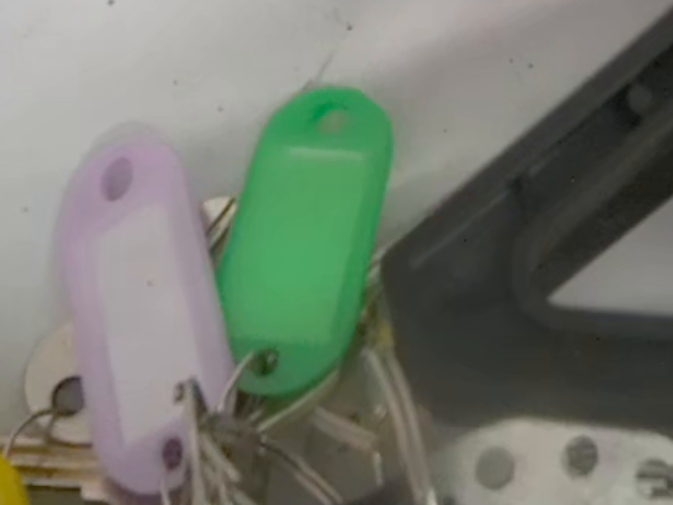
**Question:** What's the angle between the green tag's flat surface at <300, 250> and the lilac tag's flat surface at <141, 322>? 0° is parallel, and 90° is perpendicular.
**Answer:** 11°

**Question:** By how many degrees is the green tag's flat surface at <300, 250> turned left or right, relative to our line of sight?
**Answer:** left by 5°

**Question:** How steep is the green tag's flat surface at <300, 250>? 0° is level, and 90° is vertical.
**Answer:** 17°

